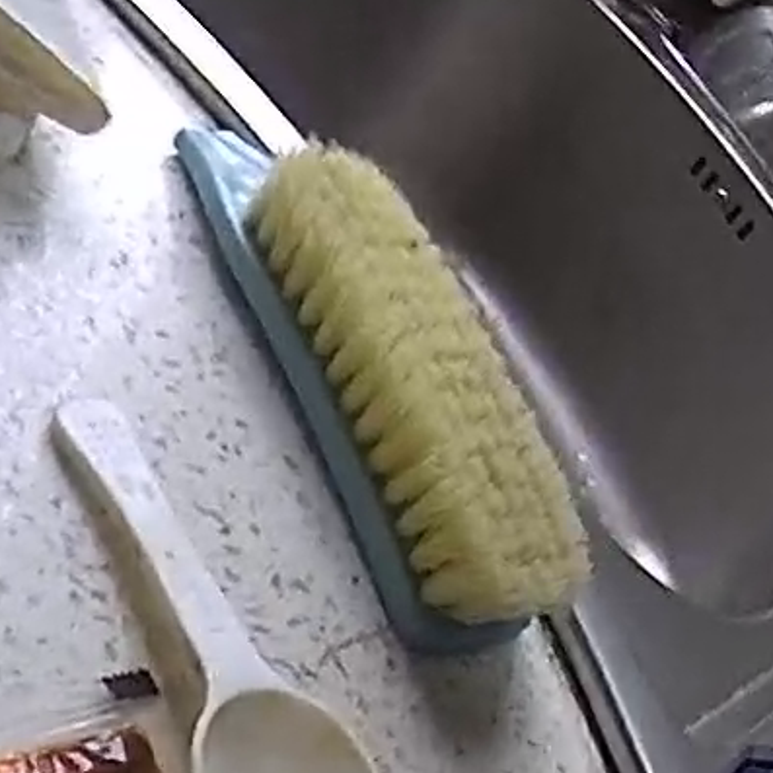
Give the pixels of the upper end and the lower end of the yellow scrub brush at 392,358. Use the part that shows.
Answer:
222,107 and 528,630
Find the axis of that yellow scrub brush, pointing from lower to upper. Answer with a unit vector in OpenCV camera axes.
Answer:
x=-0.47, y=-0.81, z=0.36
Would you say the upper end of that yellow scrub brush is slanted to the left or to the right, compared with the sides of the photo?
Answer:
To the left
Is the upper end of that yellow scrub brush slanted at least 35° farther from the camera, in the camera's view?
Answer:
No
